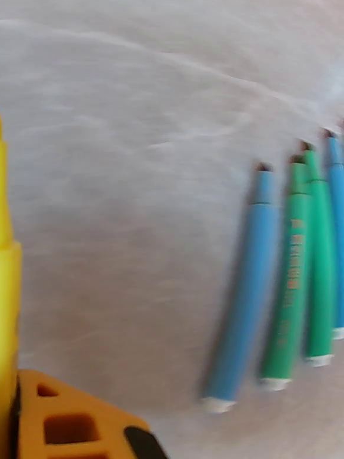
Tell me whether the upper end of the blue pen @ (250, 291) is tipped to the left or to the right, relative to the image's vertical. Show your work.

Ends: upper (265, 165); lower (214, 413)
Result: right

